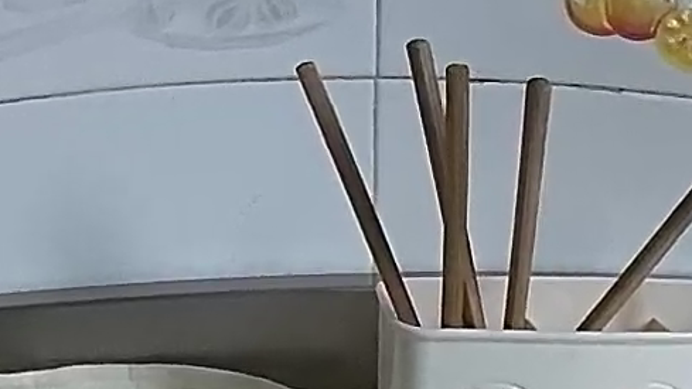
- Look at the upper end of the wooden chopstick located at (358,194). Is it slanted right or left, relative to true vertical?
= Left.
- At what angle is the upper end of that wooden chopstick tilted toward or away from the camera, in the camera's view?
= Toward by 10 degrees.
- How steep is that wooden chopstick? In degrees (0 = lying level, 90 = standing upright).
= 68 degrees.
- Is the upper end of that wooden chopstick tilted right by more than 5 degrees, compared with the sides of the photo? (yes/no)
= No.
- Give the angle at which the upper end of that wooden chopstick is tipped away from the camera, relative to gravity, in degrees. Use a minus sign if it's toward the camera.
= 0
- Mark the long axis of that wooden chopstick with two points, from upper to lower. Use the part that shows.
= (303,62) and (411,328)
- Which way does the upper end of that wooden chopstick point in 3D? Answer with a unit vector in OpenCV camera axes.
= x=-0.37, y=-0.91, z=-0.17
